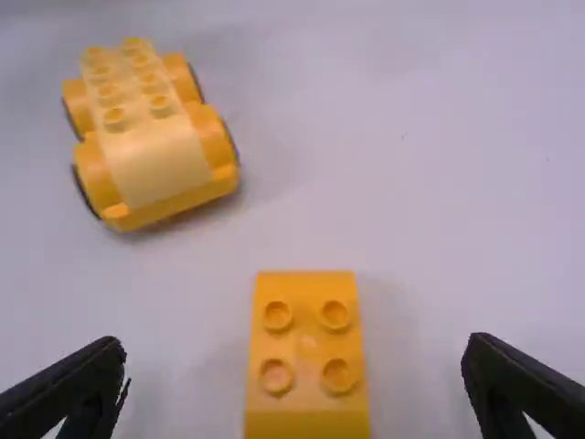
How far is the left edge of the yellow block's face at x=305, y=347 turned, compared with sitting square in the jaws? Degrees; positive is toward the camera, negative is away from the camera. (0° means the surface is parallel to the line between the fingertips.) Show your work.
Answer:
Normal (right, down, forward): (-0.03, -0.62, -0.79)
Line between the fingertips: (1.00, -0.01, -0.01)
Result: -1
